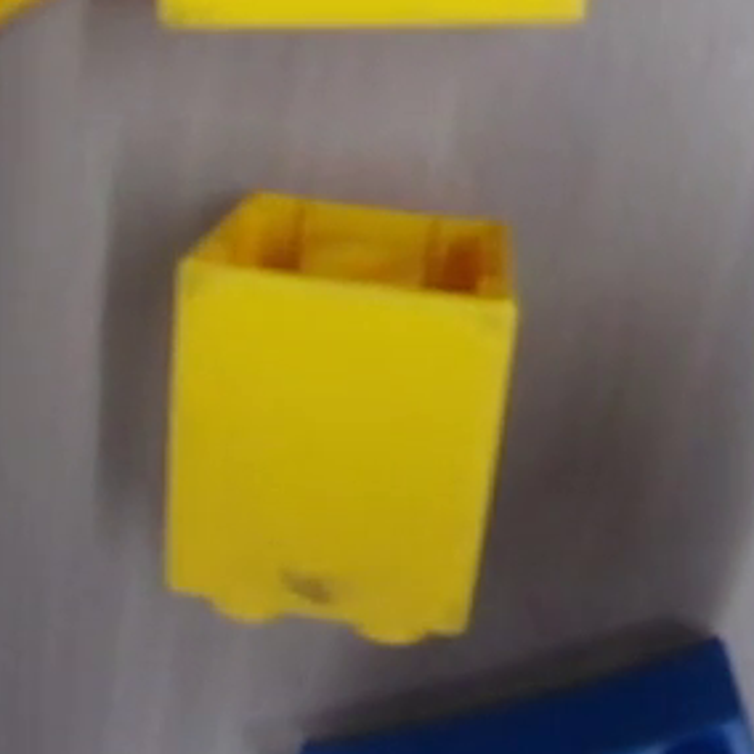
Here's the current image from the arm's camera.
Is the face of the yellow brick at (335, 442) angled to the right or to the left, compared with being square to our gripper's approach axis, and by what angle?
7° to the left
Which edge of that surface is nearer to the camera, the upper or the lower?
the upper edge
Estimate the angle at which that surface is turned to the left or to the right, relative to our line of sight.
8° to the left
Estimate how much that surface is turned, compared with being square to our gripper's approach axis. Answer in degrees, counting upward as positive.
26
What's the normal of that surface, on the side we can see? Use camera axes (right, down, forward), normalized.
(-0.08, 0.39, -0.92)
